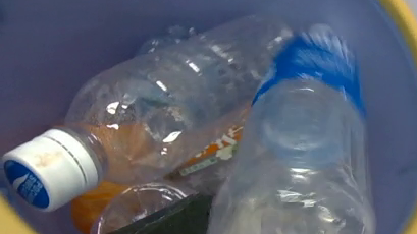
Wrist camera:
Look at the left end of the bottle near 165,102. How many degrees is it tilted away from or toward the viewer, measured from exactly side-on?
38 degrees toward
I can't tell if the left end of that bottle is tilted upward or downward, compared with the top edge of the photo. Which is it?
Down
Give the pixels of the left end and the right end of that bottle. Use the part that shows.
19,195 and 286,24
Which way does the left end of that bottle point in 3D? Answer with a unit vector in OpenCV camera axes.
x=-0.63, y=0.50, z=-0.60
